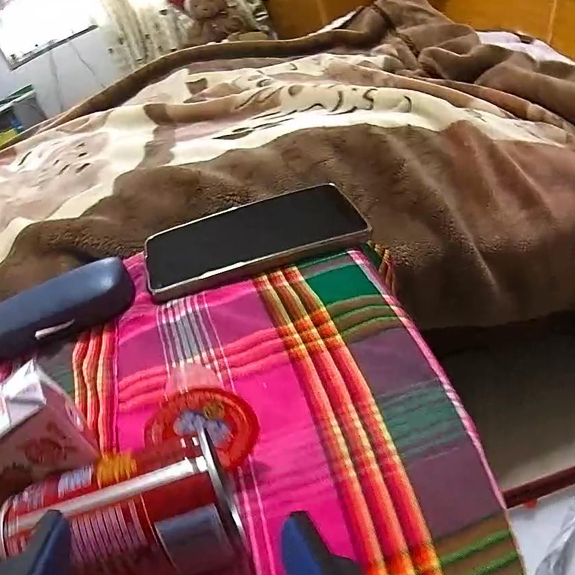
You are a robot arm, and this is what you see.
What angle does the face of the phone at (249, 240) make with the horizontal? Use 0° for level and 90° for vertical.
5 degrees

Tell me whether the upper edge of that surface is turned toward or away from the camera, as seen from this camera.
away

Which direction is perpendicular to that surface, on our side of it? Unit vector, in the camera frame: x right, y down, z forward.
[-0.14, -0.71, -0.69]

